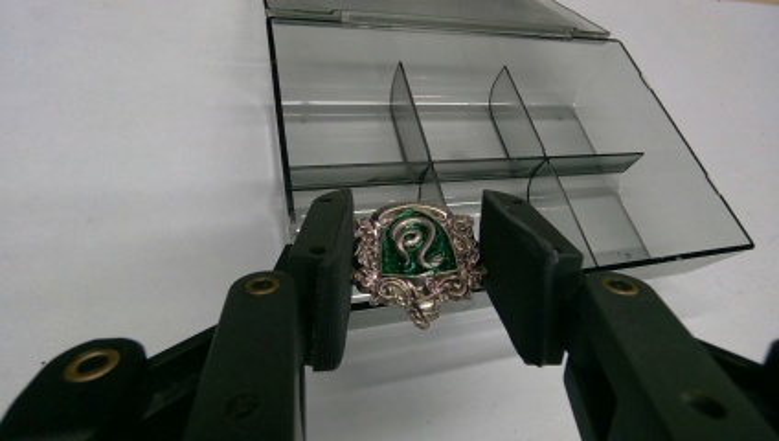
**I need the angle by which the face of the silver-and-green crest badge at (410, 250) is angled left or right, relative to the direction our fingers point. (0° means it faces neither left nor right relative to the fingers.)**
right by 6 deg

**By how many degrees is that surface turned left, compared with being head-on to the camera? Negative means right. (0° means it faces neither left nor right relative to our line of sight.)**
-8

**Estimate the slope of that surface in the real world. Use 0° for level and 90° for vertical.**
10 deg

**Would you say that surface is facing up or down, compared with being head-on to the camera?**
up

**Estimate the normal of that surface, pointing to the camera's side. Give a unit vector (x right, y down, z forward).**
(0.08, -0.40, -0.91)

